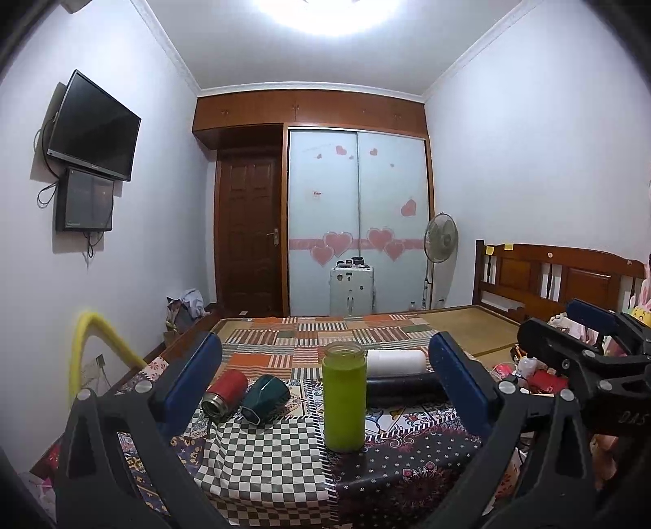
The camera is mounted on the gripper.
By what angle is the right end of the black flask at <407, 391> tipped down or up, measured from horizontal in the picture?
5 degrees up

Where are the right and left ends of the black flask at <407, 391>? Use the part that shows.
<447, 386> and <366, 393>

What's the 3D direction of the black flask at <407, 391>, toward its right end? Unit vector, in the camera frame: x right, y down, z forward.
x=1.00, y=0.00, z=-0.08

